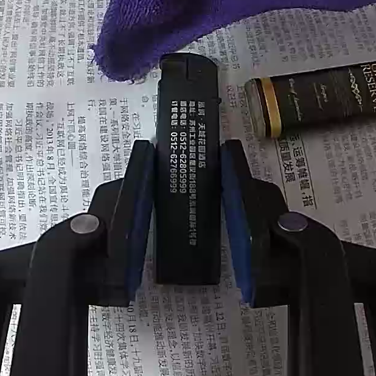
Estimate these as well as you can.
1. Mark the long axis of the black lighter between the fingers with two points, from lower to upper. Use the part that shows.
[187, 285] and [189, 53]
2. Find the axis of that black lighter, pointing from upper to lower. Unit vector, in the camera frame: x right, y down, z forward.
x=-0.01, y=0.99, z=-0.13
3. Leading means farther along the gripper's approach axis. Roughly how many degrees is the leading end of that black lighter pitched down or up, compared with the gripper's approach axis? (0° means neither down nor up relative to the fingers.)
47° up.
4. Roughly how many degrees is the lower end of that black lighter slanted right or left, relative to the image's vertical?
0°.
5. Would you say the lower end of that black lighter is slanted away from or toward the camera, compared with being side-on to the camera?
Toward the camera.
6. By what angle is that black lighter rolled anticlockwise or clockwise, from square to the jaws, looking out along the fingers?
1° clockwise.
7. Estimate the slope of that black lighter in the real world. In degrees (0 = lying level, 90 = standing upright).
3°.
